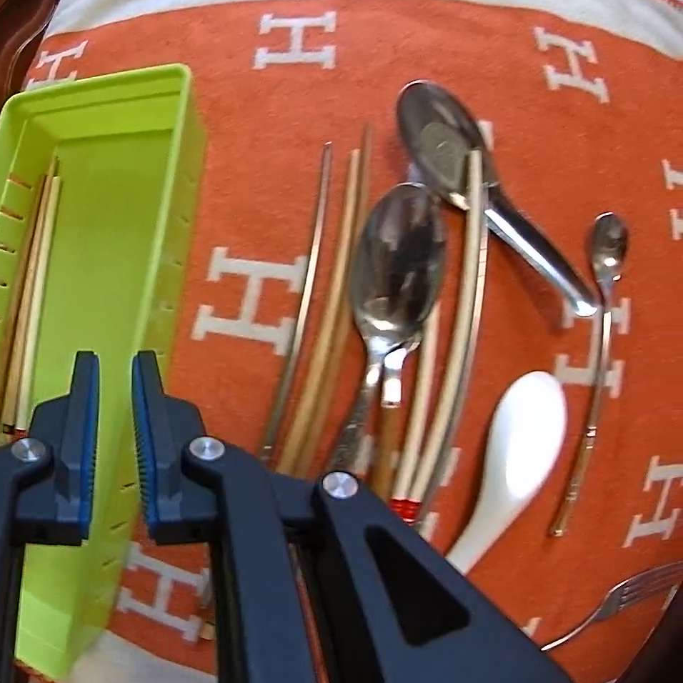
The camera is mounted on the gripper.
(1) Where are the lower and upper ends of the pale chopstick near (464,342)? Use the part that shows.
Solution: (409,527) and (476,149)
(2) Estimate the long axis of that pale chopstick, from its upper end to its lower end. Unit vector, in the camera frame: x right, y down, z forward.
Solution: x=-0.20, y=0.98, z=-0.04
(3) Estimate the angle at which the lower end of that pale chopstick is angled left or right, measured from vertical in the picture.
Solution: left by 10°
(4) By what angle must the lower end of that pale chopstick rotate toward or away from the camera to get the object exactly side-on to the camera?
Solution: turn it away from the camera by 5°
